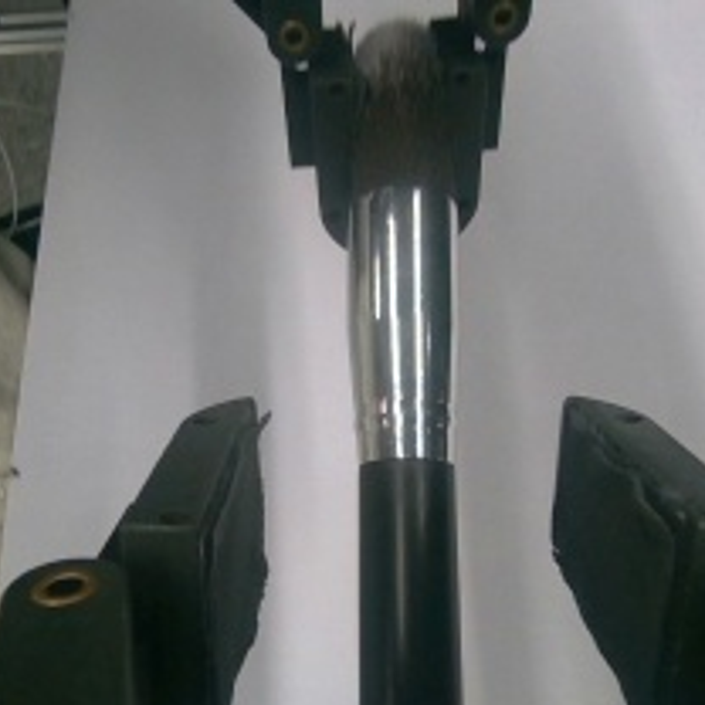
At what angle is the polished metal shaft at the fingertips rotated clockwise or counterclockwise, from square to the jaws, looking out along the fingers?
1 degree counterclockwise.

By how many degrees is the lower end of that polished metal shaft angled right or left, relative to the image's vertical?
1 degree right.

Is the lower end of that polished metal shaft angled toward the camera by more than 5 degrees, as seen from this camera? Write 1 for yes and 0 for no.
1

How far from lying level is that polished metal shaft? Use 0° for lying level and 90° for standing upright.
9 degrees.

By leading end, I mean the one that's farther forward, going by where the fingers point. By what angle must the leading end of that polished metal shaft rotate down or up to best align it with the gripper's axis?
Turn it 58 degrees down.

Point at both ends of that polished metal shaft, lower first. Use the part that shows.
<405, 459> and <398, 187>

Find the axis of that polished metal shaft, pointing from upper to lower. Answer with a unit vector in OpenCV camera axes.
x=0.01, y=0.95, z=-0.32

